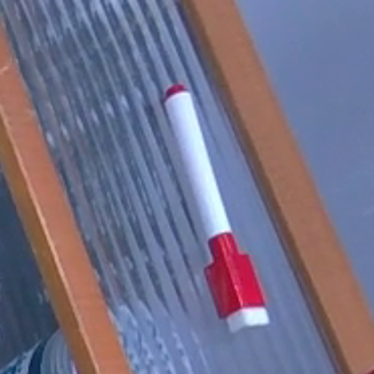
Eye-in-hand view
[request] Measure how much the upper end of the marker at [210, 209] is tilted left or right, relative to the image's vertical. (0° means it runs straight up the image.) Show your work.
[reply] Ends: upper [172, 86]; lower [247, 329]
Result: 17 degrees left
